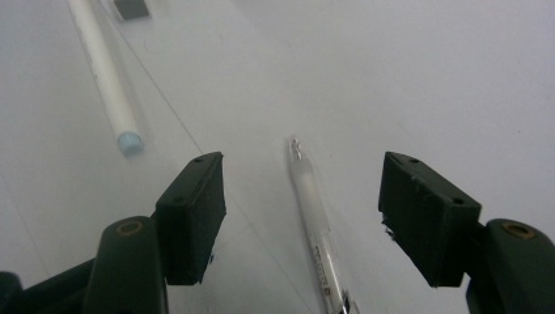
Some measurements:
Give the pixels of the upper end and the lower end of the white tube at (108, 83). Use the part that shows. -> (78, 0) and (132, 152)
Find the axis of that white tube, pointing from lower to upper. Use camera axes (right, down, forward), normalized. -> [-0.44, -0.85, 0.27]
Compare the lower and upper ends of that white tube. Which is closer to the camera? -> lower
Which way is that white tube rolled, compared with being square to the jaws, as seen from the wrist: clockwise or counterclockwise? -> CCW
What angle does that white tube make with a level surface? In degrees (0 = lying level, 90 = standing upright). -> 1 degree
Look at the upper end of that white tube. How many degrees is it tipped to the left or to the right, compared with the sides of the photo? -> 19 degrees left
